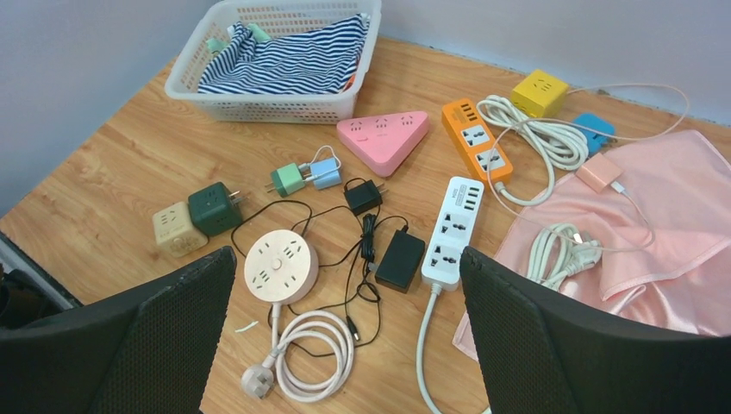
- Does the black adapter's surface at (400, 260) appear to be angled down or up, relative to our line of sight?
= up
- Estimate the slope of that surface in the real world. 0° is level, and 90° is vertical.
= 3°
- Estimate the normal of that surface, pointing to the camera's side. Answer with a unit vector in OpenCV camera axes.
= (-0.10, -0.48, -0.87)
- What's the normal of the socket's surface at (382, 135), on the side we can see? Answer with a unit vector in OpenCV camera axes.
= (-0.16, -0.63, -0.76)
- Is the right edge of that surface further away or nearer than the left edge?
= nearer
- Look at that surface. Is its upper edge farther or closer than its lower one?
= farther
